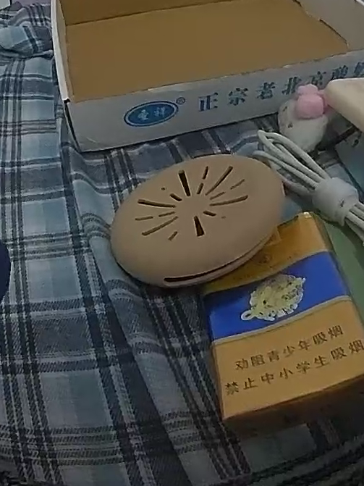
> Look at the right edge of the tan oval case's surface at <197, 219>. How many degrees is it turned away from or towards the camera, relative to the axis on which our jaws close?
towards the camera by 16°
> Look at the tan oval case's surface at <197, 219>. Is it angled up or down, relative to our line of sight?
up
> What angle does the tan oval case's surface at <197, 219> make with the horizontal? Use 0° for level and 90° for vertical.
15°
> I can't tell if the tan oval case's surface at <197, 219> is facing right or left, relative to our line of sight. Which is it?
left
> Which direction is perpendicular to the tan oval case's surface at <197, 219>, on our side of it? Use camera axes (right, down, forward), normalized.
x=-0.28, y=-0.68, z=-0.67
